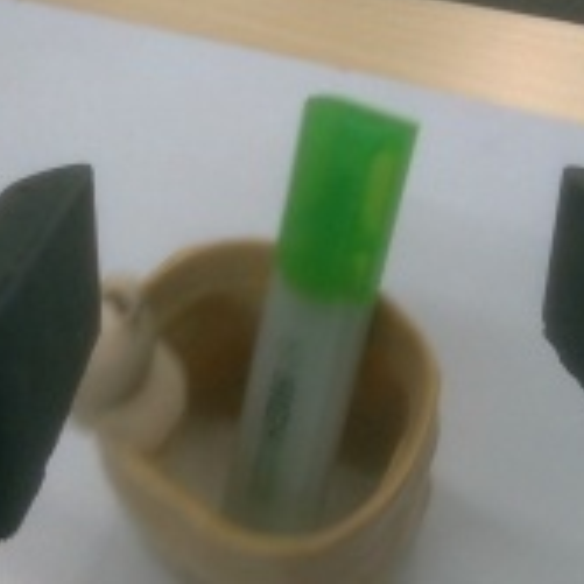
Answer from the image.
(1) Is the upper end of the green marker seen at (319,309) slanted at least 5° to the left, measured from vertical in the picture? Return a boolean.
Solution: False
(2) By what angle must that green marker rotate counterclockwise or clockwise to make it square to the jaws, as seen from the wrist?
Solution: Turn it 11° counterclockwise
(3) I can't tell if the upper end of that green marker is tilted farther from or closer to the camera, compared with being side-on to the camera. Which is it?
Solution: Closer to the camera
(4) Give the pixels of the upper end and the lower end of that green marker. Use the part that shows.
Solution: (370,105) and (264,530)
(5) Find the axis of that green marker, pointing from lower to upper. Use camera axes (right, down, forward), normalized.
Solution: [0.21, -0.88, -0.42]
